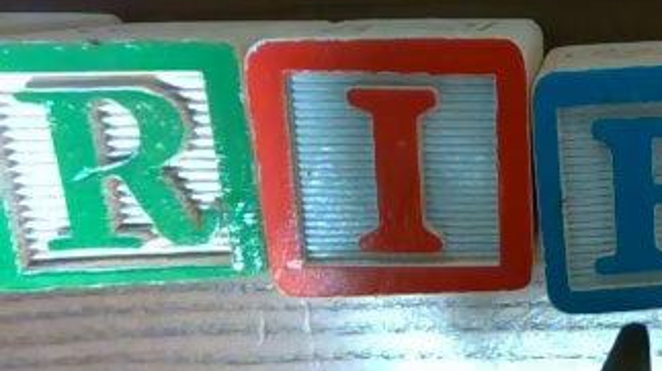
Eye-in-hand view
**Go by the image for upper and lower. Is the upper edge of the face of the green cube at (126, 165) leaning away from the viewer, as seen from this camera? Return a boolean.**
false

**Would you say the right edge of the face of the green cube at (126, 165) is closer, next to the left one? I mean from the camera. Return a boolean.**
true

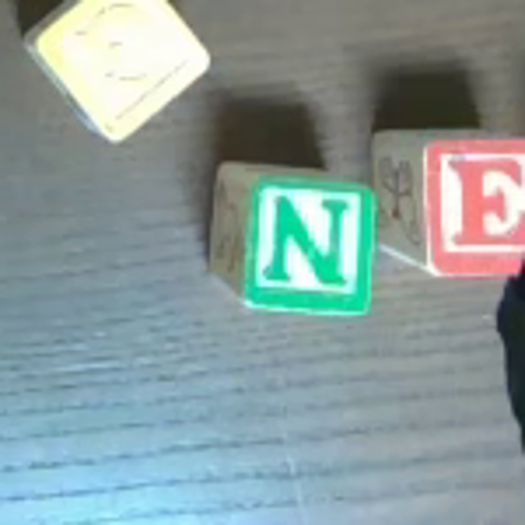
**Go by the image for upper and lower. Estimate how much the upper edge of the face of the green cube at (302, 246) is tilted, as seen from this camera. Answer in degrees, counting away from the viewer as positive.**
-13

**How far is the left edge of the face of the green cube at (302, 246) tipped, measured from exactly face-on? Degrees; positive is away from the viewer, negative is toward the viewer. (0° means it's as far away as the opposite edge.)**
-19

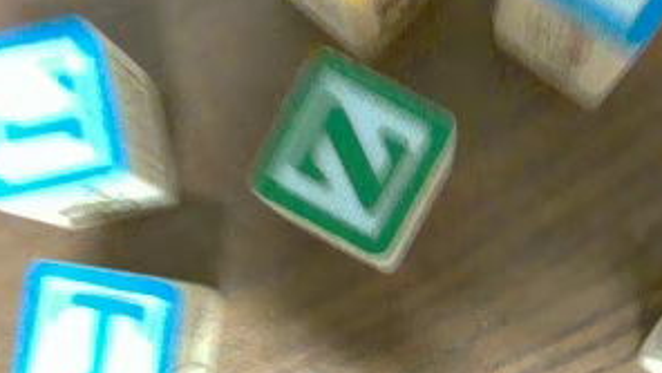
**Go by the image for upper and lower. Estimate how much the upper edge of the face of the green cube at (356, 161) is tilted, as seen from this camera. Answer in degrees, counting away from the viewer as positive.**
12

